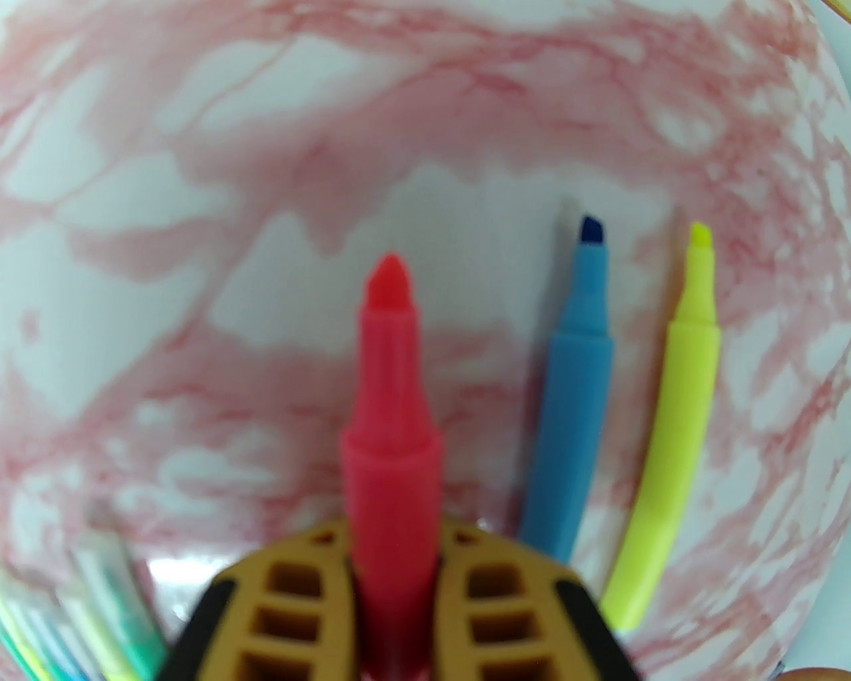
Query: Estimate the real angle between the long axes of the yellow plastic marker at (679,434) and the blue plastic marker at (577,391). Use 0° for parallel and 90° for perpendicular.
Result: 1 degree
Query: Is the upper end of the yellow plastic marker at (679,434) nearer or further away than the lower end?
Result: nearer
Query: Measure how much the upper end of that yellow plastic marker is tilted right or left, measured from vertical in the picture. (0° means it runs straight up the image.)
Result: 12 degrees right
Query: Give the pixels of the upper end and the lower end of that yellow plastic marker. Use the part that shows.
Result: (699,222) and (611,632)
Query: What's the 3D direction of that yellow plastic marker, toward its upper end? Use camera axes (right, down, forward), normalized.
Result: [0.10, -0.99, -0.07]
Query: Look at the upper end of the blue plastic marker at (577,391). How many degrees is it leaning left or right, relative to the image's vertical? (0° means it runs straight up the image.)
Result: 8 degrees right
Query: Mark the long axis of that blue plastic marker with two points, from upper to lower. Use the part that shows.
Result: (590,216) and (543,560)
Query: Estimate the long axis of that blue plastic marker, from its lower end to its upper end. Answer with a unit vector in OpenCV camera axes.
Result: [0.09, -0.99, -0.05]
